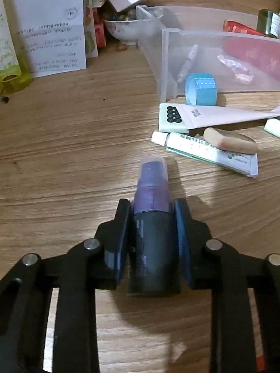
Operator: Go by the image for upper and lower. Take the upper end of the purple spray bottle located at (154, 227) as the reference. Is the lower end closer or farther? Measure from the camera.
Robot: closer
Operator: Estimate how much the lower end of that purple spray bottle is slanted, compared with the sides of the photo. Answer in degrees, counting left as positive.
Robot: -1
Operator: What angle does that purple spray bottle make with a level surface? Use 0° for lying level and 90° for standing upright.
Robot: 9°
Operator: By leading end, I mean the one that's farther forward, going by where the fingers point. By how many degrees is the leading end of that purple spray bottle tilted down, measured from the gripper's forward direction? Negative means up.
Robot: -24
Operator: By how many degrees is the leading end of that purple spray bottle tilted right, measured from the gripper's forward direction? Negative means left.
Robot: -1
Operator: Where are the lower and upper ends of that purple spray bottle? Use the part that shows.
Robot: (155, 296) and (152, 157)
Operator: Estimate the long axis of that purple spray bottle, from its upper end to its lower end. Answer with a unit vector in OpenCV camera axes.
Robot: x=-0.03, y=0.75, z=-0.66
